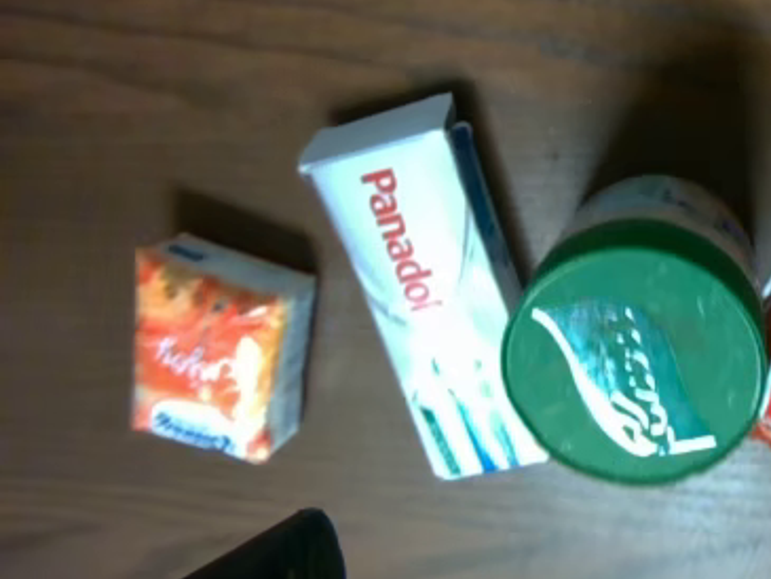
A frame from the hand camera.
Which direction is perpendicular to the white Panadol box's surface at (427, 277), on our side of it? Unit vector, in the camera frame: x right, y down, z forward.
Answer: (-0.35, 0.37, -0.86)
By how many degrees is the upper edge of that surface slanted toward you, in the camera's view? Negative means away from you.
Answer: 22
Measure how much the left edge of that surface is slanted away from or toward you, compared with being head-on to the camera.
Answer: Away by 19 degrees.
